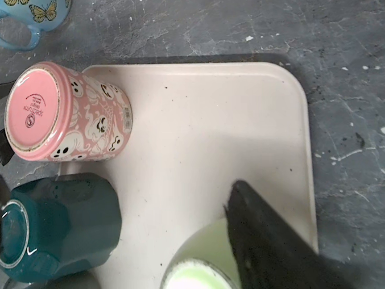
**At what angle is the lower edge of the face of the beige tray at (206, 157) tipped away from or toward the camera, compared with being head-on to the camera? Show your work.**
Normal (right, down, forward): x=-0.38, y=-0.04, z=-0.93
Result: 0°

